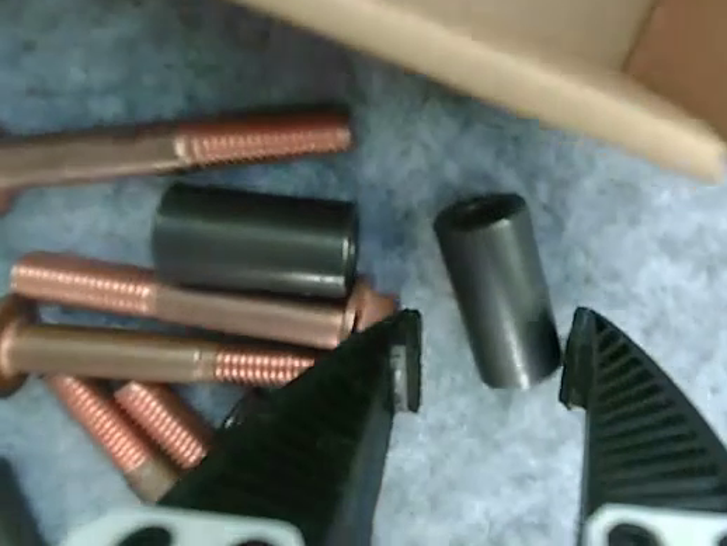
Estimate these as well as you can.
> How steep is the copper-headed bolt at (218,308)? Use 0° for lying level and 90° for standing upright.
4°
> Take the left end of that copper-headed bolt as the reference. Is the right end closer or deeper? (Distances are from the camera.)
Closer
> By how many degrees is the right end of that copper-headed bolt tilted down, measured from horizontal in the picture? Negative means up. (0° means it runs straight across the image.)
9
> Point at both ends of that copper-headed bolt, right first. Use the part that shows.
(391,337) and (12,273)
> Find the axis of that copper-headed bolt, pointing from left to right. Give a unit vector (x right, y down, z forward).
[0.97, 0.17, -0.15]
